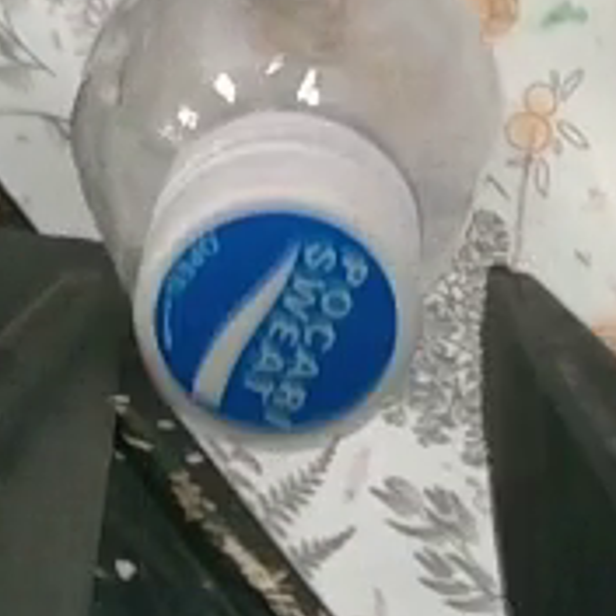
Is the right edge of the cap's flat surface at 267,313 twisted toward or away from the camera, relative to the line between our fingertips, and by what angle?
toward the camera by 4°
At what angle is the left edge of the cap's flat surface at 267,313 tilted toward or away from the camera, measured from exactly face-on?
away from the camera by 7°
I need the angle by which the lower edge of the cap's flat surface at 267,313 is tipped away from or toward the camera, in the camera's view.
away from the camera by 23°
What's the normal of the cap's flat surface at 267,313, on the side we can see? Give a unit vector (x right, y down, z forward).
(-0.08, 0.38, -0.92)
